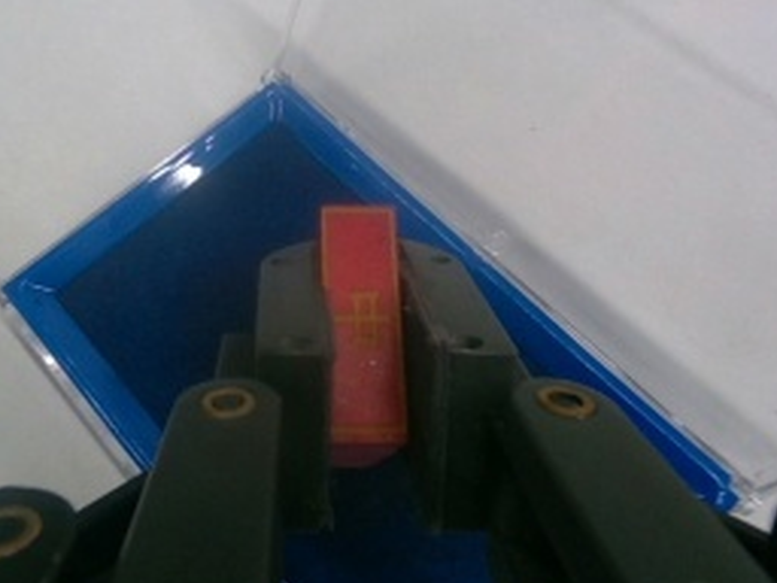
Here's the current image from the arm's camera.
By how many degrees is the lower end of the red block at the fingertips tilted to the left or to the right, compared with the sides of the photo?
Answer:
3° right
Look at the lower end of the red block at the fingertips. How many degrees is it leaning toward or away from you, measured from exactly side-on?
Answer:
20° toward
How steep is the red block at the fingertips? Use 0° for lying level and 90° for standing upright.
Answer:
3°
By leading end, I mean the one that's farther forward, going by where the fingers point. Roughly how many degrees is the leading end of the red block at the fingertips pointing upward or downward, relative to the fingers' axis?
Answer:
46° up
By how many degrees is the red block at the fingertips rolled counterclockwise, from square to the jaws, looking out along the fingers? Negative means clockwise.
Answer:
1
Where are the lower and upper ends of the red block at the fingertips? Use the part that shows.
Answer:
[375, 466] and [360, 206]
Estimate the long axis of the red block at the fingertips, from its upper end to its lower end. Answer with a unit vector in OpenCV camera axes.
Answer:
(0.07, 0.92, -0.38)
